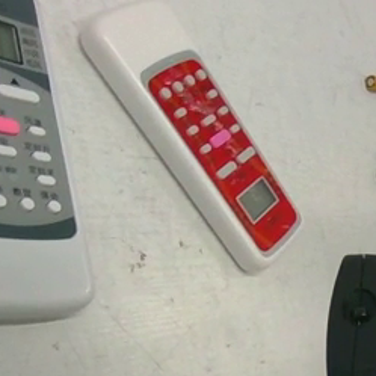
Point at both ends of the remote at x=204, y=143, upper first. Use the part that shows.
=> x=112, y=5 and x=279, y=257
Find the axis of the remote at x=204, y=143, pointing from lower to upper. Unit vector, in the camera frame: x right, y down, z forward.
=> x=-0.55, y=-0.83, z=-0.04
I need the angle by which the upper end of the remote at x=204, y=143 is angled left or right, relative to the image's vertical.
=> 34 degrees left
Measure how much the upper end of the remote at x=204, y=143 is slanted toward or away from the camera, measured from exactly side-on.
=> 0 degrees
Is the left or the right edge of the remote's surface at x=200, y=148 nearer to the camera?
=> the left edge
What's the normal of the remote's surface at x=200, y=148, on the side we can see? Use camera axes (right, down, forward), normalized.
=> x=0.58, y=-0.35, z=-0.74
